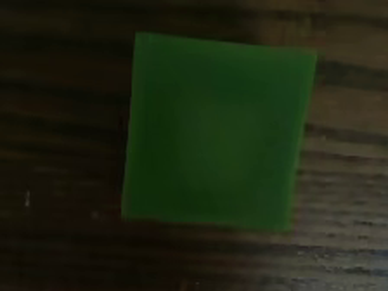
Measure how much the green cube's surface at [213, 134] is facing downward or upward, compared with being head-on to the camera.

2° up

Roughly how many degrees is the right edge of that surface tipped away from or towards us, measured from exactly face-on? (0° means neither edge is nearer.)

3° away

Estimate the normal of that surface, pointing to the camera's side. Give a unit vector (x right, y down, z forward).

(0.02, -0.01, -1.00)

